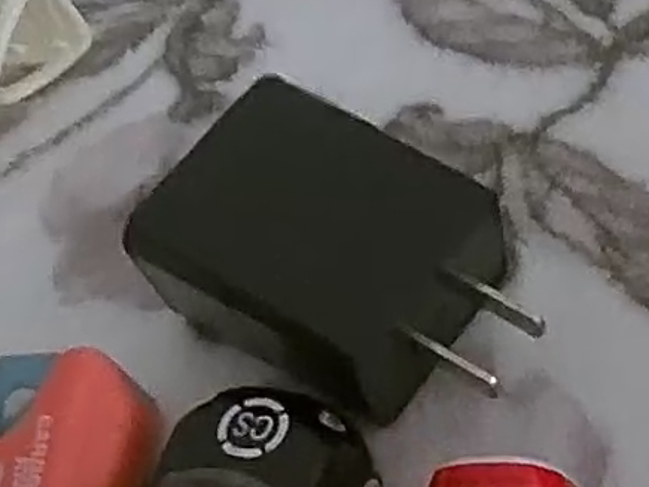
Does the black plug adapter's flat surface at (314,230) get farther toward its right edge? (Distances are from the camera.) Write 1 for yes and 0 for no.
0
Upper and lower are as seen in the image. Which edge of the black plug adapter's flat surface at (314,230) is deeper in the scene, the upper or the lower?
Upper
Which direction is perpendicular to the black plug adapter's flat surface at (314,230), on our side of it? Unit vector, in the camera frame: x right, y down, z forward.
x=-0.21, y=-0.51, z=-0.83
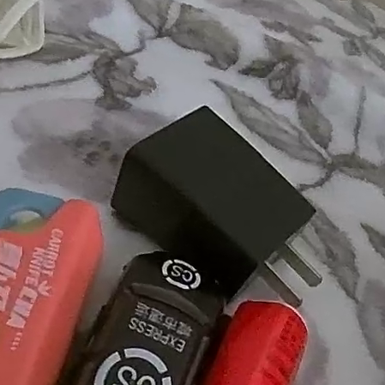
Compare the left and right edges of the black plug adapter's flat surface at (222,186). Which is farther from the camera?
Right
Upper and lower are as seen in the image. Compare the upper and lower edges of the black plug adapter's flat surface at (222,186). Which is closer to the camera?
Lower
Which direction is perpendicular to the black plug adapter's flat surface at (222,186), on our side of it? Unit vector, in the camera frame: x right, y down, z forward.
x=0.35, y=-0.58, z=-0.74
